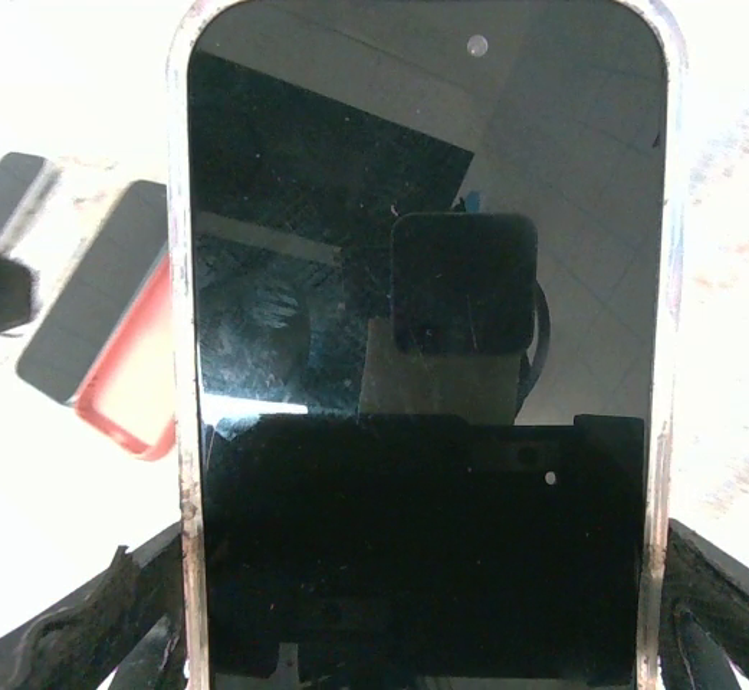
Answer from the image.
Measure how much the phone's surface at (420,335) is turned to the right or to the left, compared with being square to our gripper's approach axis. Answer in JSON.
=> {"direction": "left", "degrees": 1}
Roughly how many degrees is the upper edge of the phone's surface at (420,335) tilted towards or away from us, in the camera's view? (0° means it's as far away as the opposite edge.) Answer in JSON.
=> {"direction": "towards", "degrees": 2}
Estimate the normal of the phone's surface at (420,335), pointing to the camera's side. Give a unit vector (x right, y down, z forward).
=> x=-0.11, y=0.05, z=-0.99
